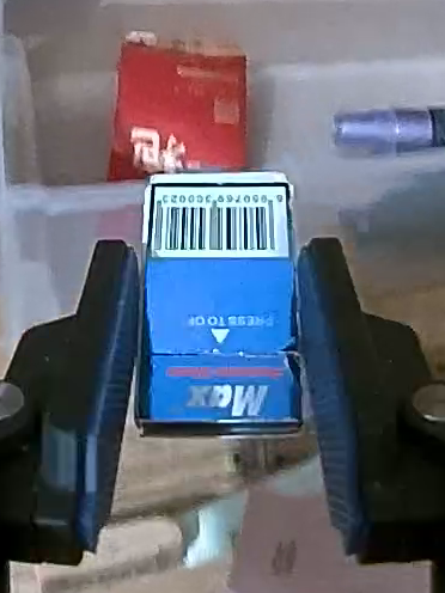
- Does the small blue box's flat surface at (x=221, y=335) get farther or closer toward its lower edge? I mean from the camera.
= Closer
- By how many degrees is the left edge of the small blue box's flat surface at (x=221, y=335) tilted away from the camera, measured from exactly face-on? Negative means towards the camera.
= 4
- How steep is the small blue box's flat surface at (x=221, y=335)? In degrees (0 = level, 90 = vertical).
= 21 degrees
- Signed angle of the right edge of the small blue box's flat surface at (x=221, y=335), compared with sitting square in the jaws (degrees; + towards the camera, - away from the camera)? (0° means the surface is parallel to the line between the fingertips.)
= 5
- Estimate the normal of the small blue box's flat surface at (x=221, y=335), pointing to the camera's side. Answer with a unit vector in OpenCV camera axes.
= [-0.07, -0.33, -0.94]
